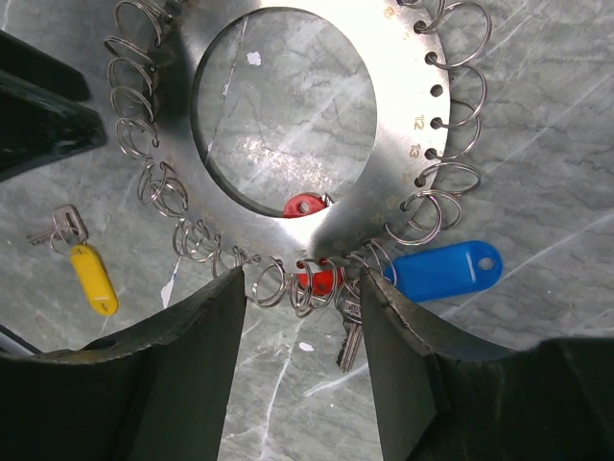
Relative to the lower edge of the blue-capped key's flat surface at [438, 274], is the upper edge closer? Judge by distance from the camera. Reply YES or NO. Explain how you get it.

Normal (right, down, forward): (-0.34, 0.27, -0.90)
Result: YES

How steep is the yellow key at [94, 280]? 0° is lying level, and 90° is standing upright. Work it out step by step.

Ends: lower [109, 316]; upper [79, 244]
Axis, upper to lower (right, down, forward): (0.20, 0.93, 0.31)
Up: (-0.33, 0.32, -0.89)
Result: 3°

